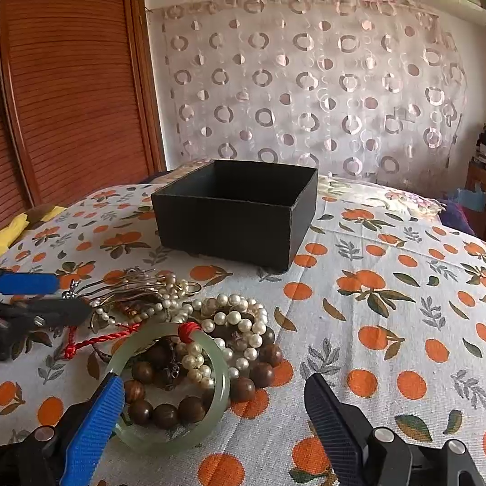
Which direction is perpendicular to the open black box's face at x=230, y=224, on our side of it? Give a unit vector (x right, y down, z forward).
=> x=-0.39, y=0.48, z=-0.78
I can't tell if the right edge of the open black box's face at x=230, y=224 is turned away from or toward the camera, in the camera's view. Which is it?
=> Toward
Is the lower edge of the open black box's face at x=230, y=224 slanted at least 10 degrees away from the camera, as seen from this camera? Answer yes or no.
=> Yes
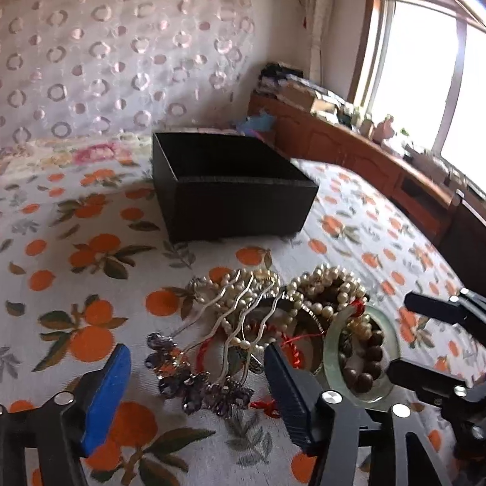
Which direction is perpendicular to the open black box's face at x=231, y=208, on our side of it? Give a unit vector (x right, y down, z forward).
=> x=0.36, y=0.66, z=-0.65
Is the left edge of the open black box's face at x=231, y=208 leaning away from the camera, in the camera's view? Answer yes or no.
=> No
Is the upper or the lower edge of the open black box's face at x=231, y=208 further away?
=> Lower
